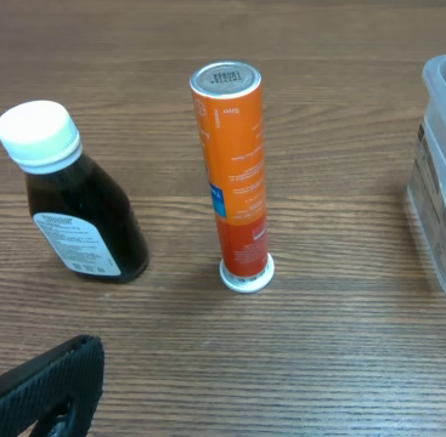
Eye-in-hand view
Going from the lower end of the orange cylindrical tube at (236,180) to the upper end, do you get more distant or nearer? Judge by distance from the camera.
nearer
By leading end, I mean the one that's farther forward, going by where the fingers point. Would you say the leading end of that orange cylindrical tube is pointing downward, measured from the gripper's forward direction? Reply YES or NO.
YES
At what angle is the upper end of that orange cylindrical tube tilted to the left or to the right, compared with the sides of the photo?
left by 9°
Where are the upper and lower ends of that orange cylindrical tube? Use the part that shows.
(218,62) and (253,291)
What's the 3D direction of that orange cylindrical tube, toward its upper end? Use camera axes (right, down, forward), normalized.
x=-0.13, y=-0.66, z=-0.74
